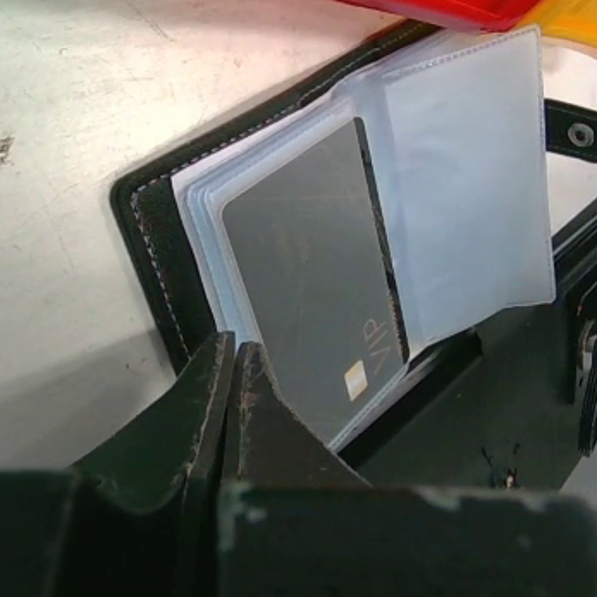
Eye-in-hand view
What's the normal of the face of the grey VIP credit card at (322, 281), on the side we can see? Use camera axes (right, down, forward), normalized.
(0.75, 0.17, -0.64)
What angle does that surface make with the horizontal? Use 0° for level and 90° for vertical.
2 deg
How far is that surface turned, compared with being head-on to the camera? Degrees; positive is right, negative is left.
51
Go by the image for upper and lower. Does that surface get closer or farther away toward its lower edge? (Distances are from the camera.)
farther away
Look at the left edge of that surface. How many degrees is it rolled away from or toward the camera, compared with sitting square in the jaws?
46 deg toward
